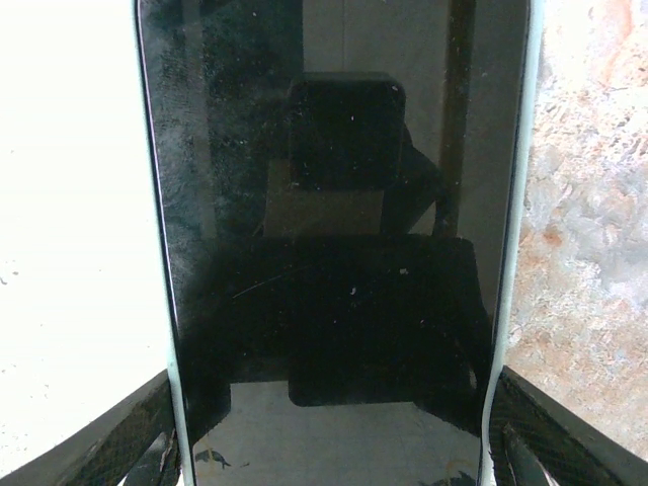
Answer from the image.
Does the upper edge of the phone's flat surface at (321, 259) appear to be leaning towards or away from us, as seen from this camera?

Towards.

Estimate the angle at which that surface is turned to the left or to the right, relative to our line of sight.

Right by 1 degree.

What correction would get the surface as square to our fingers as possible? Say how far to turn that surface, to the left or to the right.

Turn it left by 3 degrees.

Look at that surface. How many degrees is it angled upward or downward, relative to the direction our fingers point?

Up by 13 degrees.

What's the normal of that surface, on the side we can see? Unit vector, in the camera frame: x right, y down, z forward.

[0.02, 0.22, -0.97]

